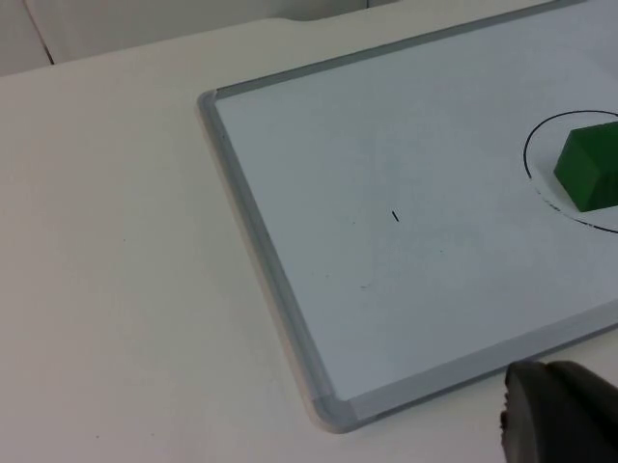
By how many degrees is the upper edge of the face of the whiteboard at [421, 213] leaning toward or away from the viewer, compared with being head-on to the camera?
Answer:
42° away
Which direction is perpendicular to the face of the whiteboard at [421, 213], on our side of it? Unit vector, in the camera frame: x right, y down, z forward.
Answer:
x=-0.06, y=-0.65, z=-0.76
